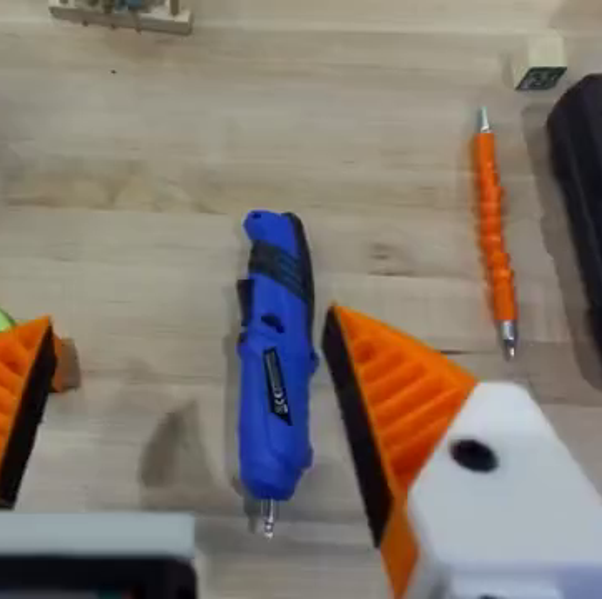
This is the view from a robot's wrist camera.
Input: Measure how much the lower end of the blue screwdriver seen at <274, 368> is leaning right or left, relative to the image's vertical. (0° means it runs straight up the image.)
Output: 1° left.
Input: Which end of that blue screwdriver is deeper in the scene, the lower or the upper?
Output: The upper end.
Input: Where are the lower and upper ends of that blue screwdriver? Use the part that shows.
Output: <271, 536> and <277, 210>
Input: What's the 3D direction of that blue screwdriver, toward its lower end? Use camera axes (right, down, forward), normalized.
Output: (-0.01, 0.94, -0.35)
